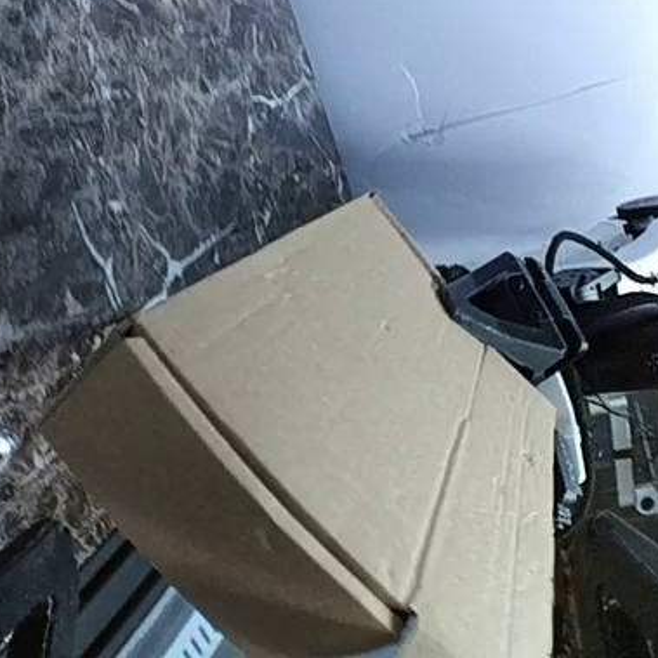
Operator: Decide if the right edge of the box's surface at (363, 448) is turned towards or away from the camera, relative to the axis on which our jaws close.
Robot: away
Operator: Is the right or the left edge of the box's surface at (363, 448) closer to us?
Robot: left
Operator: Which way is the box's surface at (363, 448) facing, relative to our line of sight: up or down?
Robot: up
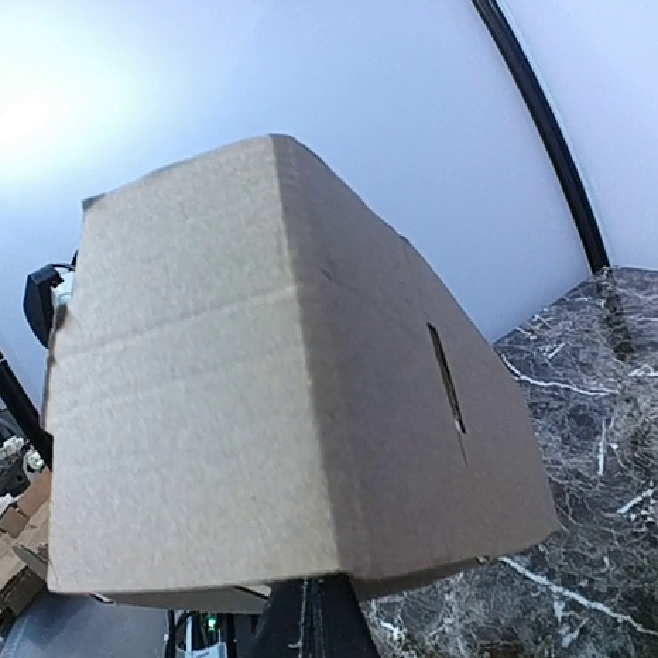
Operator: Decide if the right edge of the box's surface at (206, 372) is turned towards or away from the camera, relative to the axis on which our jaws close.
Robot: towards
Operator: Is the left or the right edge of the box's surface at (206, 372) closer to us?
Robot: right
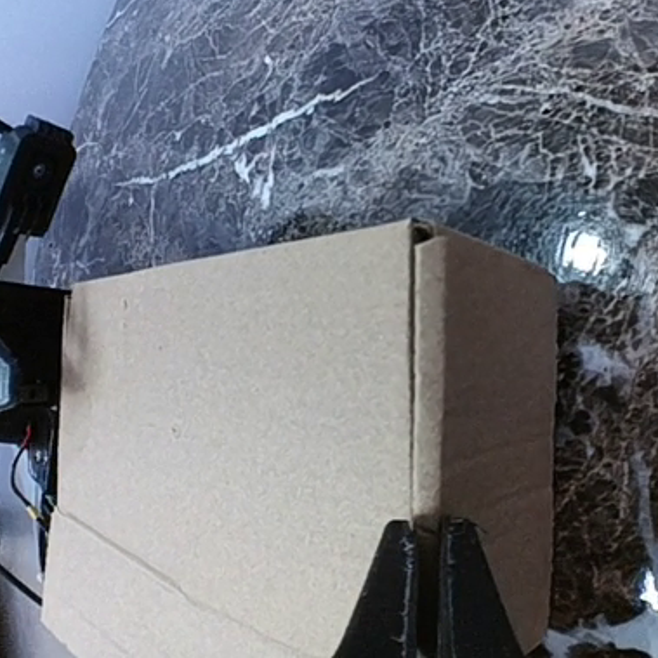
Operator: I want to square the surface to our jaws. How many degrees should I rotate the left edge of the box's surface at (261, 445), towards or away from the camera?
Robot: turn it towards the camera by 35°
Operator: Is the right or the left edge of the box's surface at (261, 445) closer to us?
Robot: right
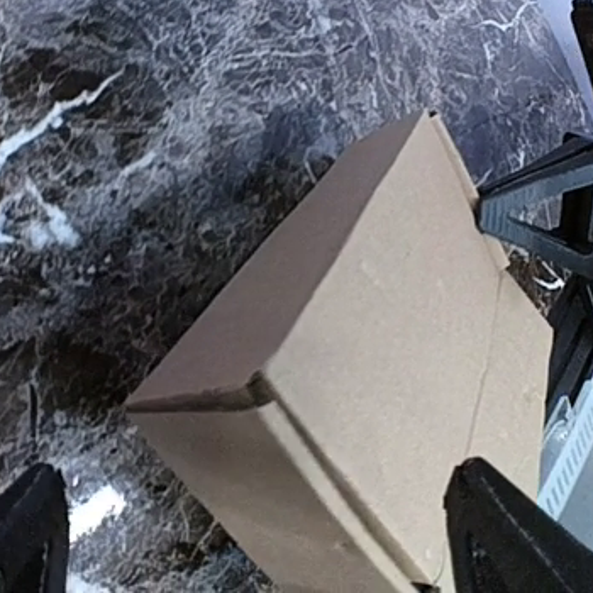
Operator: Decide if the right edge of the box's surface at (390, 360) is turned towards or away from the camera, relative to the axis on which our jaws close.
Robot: away
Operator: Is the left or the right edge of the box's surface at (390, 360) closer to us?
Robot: left
